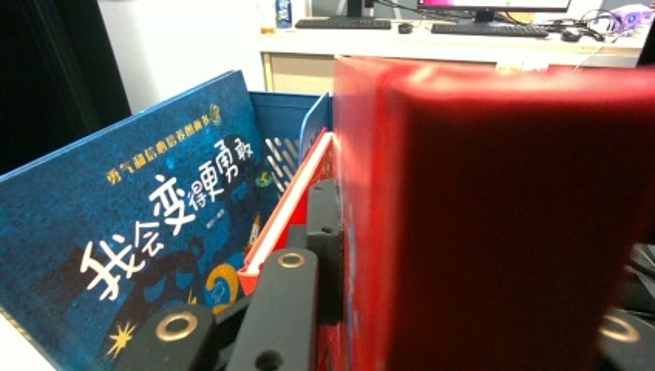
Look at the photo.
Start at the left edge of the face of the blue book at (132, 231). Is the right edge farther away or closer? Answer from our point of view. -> Farther away
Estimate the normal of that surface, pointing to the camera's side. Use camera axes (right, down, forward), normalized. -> (0.94, 0.00, -0.34)
